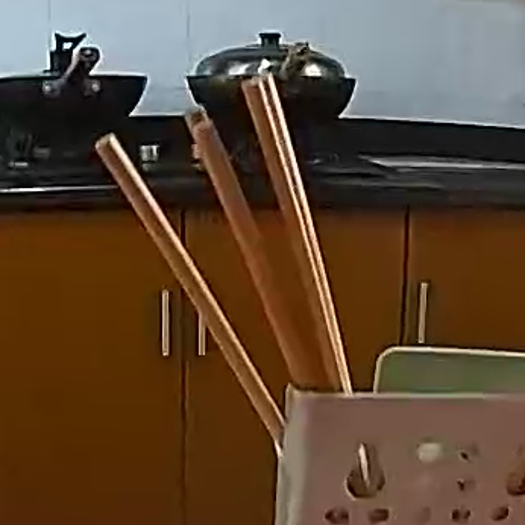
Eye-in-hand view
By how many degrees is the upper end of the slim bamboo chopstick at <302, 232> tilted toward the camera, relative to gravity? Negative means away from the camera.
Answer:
17
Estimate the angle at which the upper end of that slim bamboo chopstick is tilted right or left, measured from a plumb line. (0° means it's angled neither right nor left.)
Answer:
Left by 17°.
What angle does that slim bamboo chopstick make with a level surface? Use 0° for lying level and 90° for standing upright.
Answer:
66°.
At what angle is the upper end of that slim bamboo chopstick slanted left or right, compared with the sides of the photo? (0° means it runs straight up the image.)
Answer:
Left by 16°.
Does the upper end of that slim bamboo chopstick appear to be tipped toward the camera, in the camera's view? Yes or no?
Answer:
Yes.
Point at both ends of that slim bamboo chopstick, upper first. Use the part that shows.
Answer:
<255, 74> and <345, 393>
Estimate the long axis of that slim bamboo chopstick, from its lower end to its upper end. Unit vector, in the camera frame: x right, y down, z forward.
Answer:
[-0.26, -0.88, -0.41]
